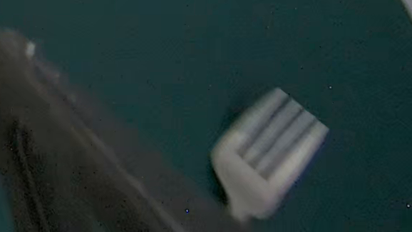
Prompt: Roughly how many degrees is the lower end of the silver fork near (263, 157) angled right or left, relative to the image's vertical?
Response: 29 degrees left

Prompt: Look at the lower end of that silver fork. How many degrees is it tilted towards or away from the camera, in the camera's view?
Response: 35 degrees towards the camera

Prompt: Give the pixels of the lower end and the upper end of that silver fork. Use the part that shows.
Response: (231, 216) and (296, 98)

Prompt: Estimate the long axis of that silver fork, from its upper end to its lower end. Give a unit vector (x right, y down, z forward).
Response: (-0.46, 0.68, -0.57)

